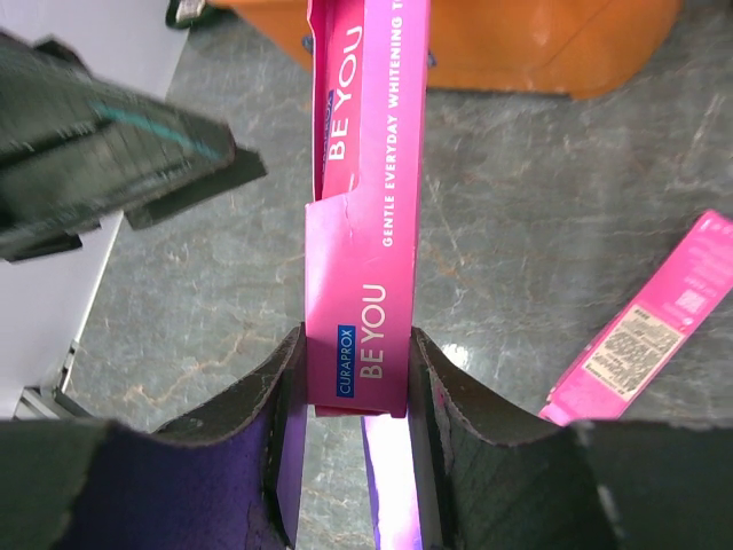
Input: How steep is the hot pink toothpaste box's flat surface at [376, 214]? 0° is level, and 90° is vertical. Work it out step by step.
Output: Normal (right, down, forward): (-0.16, 0.12, -0.98)
Up: (-0.45, -0.20, -0.87)
Result: 26 deg
